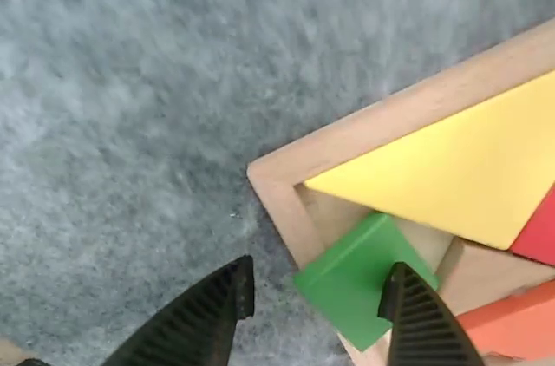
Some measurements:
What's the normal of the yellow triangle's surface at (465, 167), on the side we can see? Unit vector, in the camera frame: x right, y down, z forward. x=-0.04, y=0.36, z=-0.93
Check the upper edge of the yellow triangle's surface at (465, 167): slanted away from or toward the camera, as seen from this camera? toward the camera
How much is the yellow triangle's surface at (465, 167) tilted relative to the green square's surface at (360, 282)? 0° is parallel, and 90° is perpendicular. 14°
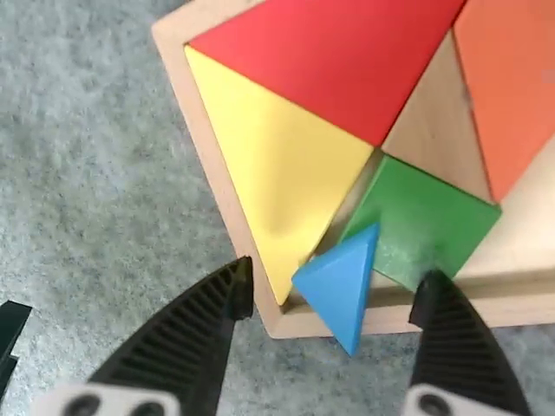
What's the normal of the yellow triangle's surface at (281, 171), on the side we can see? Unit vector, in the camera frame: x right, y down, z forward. x=-0.38, y=0.34, z=-0.86
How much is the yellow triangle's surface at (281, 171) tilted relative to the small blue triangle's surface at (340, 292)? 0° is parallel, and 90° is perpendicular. 3°
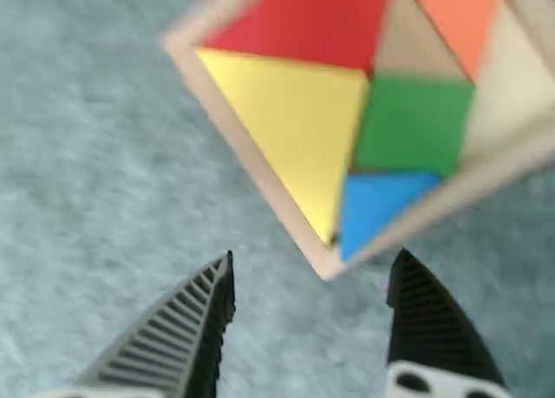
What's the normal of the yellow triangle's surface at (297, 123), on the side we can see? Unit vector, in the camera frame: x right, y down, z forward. x=-0.21, y=0.16, z=-0.96
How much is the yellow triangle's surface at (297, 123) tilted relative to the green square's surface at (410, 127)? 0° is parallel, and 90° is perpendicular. 2°
